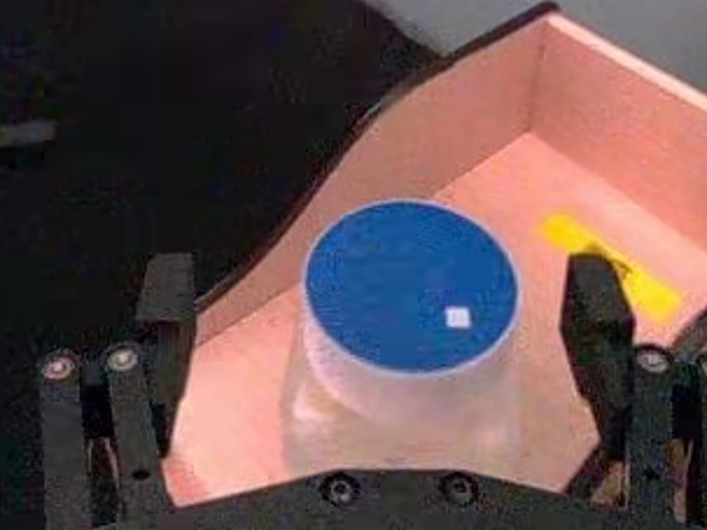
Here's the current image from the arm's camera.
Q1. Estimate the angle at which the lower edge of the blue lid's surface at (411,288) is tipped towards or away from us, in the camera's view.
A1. 39° towards.

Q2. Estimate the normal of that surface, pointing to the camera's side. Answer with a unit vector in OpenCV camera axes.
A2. x=-0.03, y=-0.65, z=-0.76

